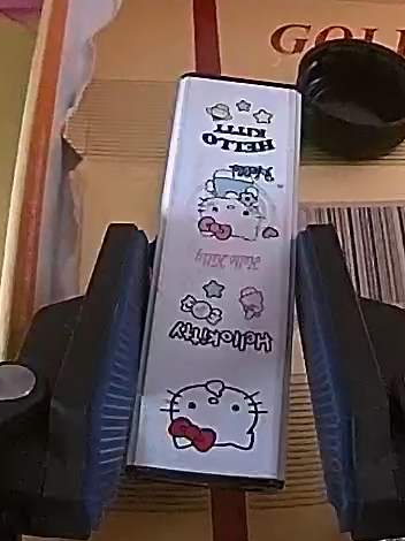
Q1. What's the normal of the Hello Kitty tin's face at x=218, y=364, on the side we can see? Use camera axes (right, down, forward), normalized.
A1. x=0.04, y=-0.31, z=-0.95

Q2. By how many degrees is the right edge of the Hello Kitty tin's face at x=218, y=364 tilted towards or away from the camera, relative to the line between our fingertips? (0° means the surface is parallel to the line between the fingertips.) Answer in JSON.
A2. {"direction": "away", "degrees": 3}

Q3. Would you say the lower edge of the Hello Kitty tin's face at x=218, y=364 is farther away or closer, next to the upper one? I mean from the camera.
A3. closer

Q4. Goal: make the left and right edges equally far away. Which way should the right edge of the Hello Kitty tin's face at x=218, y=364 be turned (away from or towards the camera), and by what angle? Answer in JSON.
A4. {"turn": "towards", "degrees": 3}

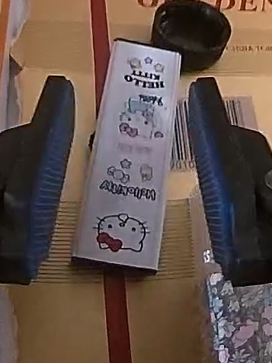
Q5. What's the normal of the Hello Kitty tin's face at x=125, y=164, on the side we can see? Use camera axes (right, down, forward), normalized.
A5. x=0.20, y=-0.26, z=-0.95

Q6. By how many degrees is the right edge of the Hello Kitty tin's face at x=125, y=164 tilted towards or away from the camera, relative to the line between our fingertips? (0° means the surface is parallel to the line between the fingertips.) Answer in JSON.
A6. {"direction": "away", "degrees": 10}

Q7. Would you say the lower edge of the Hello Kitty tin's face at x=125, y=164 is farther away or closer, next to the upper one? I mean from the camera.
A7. closer

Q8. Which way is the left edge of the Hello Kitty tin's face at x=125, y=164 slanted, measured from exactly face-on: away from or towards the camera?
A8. towards

